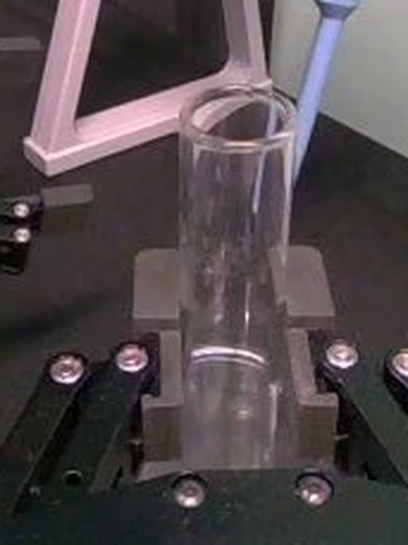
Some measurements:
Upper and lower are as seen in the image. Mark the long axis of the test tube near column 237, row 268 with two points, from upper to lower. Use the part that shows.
column 239, row 87 and column 235, row 469
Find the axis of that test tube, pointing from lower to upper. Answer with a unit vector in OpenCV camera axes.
[0.01, -0.88, -0.48]
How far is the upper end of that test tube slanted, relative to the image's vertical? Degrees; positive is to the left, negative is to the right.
-1
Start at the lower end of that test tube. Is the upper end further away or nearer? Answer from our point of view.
Nearer
